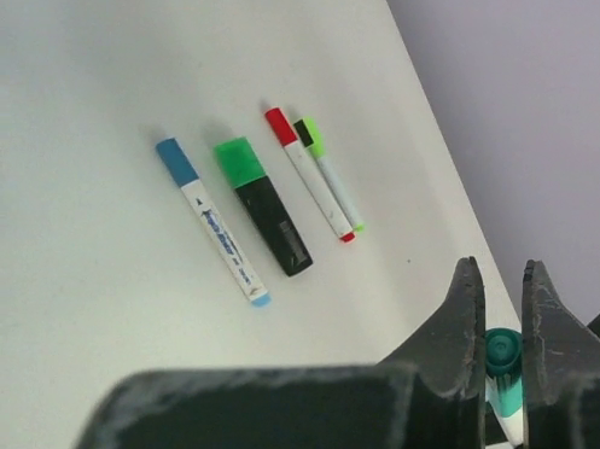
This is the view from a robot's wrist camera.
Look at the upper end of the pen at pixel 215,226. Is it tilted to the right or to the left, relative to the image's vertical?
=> Left.
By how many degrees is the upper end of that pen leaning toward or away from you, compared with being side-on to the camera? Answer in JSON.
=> {"direction": "away", "degrees": 5}
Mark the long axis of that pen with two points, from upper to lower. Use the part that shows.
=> 163,141 and 263,306
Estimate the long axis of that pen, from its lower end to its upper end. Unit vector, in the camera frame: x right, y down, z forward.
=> (-0.48, -0.88, 0.02)
